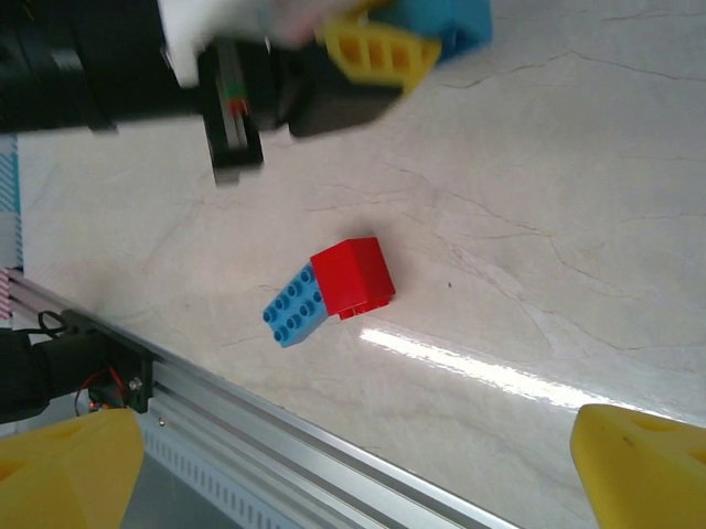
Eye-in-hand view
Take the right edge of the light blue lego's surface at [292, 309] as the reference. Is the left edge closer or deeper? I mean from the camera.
Deeper.
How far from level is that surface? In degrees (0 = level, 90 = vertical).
1°.
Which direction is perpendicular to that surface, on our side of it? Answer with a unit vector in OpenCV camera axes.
x=-0.59, y=0.09, z=-0.81
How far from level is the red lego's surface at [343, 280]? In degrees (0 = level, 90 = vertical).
1°.
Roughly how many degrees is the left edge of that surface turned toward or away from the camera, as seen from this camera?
37° away.
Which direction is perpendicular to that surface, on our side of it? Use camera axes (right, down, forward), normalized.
x=-0.57, y=0.10, z=-0.81
